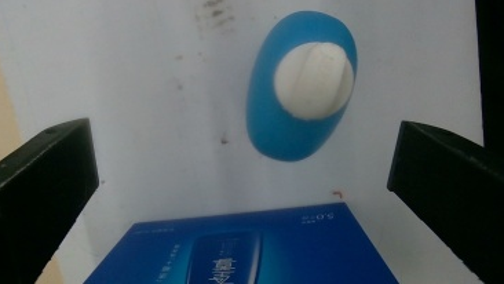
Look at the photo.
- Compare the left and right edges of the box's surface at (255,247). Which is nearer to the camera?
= right
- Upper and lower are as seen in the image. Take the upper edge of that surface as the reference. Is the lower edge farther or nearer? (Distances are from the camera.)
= nearer
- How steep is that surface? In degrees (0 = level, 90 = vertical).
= 90 degrees
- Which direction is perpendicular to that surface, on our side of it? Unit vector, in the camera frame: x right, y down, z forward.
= x=-0.14, y=-0.96, z=-0.24
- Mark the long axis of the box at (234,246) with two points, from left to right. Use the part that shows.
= (88,256) and (385,235)
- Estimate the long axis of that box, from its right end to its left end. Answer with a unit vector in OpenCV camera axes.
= x=-0.99, y=0.13, z=0.05
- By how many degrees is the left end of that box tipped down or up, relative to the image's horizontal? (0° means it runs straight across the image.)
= down by 4 degrees
